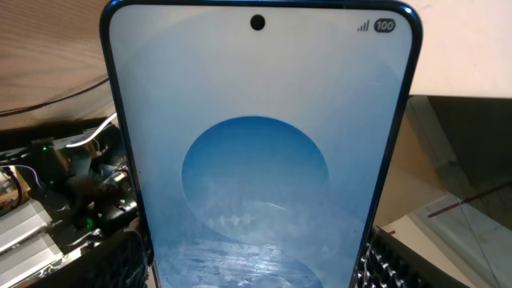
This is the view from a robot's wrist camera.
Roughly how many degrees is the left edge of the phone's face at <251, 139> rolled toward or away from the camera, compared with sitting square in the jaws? 2 degrees away
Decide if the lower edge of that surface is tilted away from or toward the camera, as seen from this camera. away
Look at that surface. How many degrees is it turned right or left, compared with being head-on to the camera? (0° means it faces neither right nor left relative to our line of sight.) 4 degrees left
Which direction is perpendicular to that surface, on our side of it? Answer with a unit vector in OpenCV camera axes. (-0.04, 0.42, -0.91)
